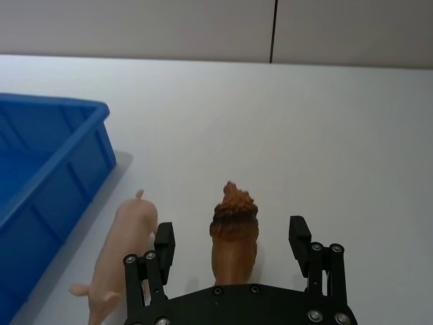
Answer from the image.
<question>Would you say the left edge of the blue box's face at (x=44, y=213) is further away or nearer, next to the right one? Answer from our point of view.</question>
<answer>Nearer</answer>
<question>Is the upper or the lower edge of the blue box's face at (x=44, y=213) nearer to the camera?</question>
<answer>The upper edge</answer>
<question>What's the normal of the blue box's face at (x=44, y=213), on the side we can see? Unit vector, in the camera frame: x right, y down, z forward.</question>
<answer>x=0.98, y=0.16, z=-0.11</answer>
